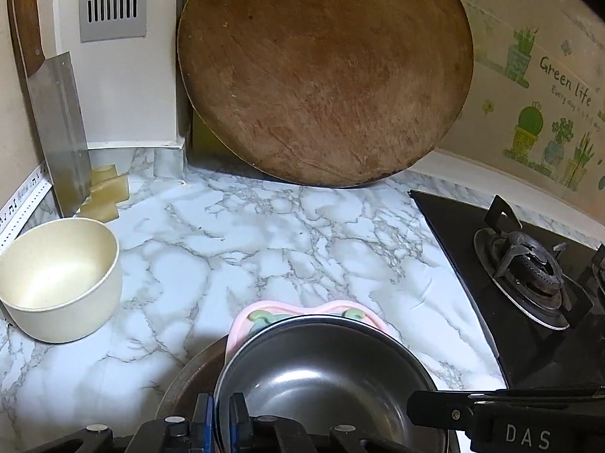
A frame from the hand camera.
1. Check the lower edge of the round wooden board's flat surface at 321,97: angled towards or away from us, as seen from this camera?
away from us
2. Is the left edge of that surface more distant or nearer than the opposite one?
nearer
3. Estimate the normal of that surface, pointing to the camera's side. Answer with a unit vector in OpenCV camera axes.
x=0.19, y=0.63, z=-0.75
